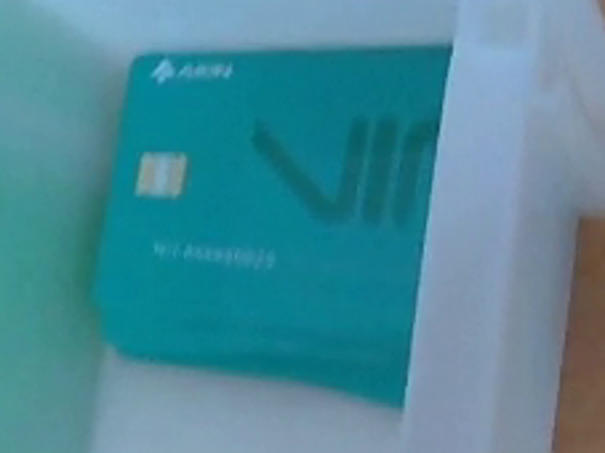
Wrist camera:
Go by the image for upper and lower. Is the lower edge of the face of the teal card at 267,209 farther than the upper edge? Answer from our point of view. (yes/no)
No.
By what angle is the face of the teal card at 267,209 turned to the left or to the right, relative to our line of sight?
27° to the left.
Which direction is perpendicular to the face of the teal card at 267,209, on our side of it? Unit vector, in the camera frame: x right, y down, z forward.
x=-0.41, y=-0.21, z=-0.89
